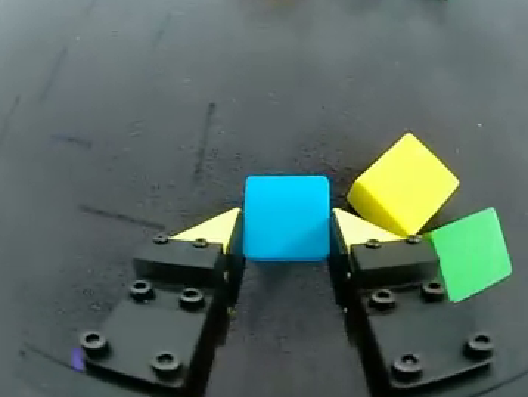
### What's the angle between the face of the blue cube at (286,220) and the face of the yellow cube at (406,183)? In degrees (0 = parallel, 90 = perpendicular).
3°

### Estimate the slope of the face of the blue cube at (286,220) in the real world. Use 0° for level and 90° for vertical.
1°

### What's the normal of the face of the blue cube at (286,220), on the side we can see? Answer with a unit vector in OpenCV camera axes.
(-0.10, -0.21, -0.97)

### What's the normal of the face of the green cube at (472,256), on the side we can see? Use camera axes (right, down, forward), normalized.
(-0.12, -0.23, -0.96)

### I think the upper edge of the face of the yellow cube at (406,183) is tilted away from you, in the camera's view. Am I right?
yes

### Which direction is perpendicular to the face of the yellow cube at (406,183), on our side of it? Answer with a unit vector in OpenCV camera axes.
(-0.13, -0.25, -0.96)

